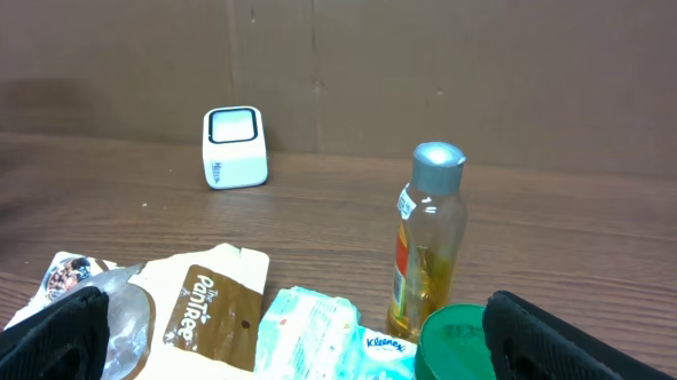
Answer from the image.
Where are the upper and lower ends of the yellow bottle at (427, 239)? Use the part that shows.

(444, 142) and (409, 340)

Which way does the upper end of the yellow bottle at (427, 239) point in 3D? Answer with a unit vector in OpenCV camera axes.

(0.09, -0.94, -0.34)

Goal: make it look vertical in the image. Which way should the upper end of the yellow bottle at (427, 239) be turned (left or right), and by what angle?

turn it 10° left

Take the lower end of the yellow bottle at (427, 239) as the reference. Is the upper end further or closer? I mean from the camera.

closer

